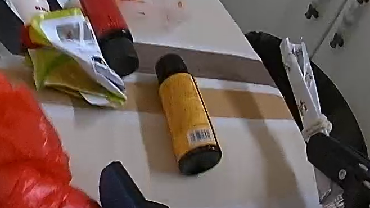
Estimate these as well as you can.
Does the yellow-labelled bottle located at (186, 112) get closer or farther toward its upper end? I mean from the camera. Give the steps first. Ends: upper (166, 55); lower (203, 171)
Axis, lower to upper (right, down, forward): [-0.28, -0.77, 0.58]
Result: farther
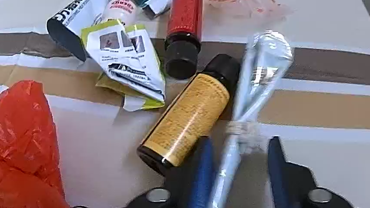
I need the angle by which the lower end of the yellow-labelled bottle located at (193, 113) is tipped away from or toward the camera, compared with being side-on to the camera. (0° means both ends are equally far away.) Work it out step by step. Ends: lower (150, 167); upper (236, 60)
Axis, upper to lower (right, down, forward): [-0.58, 0.69, -0.43]
Result: 27 degrees toward
